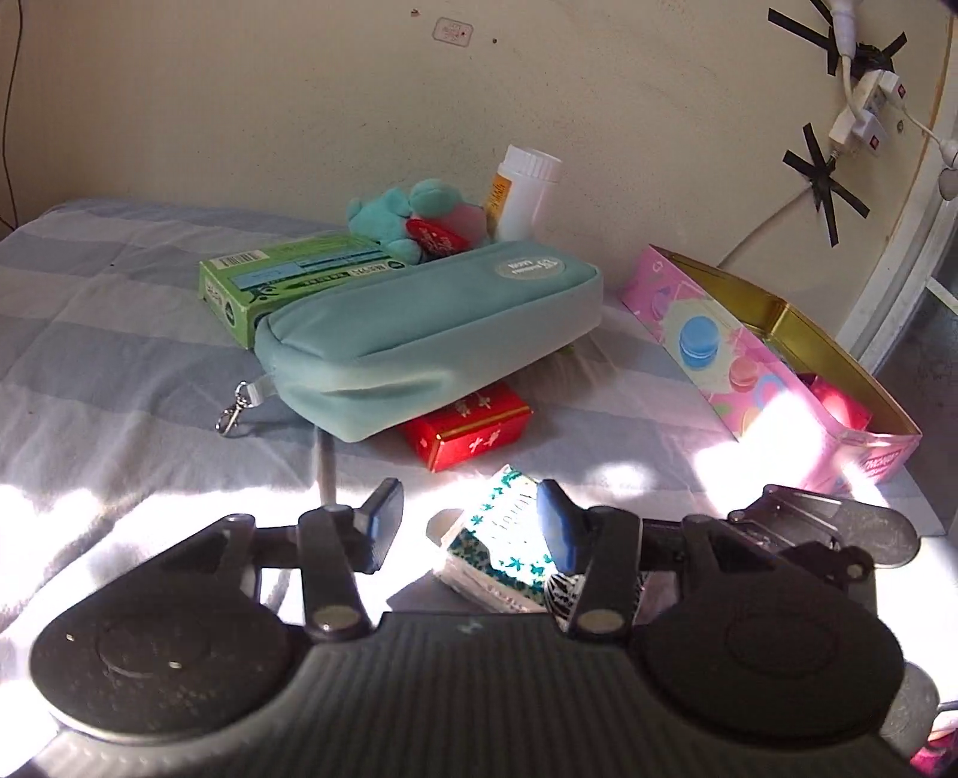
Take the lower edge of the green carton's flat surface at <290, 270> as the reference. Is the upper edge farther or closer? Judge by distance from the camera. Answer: Farther
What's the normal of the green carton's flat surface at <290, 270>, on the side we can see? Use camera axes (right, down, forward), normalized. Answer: [0.23, -0.77, -0.59]
